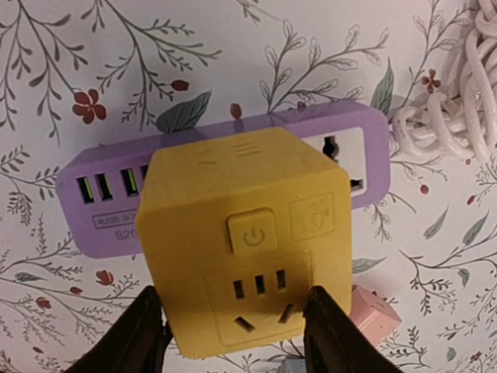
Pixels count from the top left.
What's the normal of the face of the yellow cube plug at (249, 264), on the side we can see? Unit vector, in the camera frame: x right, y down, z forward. (0.17, 0.33, -0.93)
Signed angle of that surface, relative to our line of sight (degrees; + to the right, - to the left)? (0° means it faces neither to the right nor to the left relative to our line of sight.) 12
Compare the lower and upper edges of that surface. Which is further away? The lower edge
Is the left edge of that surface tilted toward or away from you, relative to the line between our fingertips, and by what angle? Toward me by 8°
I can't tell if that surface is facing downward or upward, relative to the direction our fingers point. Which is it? Upward
